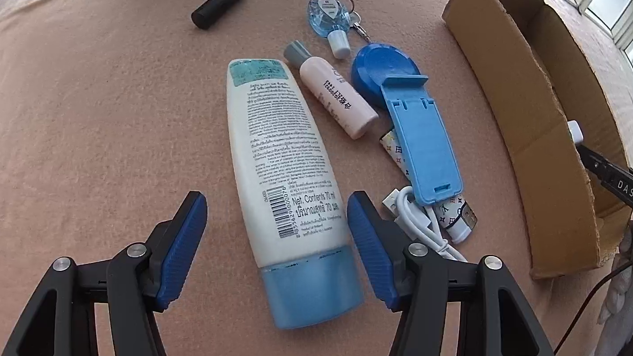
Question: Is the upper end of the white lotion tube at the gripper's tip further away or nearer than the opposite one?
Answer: Further away.

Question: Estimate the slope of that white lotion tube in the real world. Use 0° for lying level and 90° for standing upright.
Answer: 2 degrees.

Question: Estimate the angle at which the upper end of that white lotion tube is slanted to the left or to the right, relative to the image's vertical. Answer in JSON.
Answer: {"direction": "left", "degrees": 15}

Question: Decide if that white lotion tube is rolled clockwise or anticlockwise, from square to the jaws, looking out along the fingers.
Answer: Anticlockwise.

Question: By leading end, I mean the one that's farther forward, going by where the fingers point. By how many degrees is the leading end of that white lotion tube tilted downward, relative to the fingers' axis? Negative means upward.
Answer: -46

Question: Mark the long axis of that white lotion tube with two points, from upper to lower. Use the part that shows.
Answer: (x=251, y=55) and (x=323, y=322)

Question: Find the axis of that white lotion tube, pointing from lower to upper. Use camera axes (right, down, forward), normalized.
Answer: (-0.29, -0.92, 0.26)

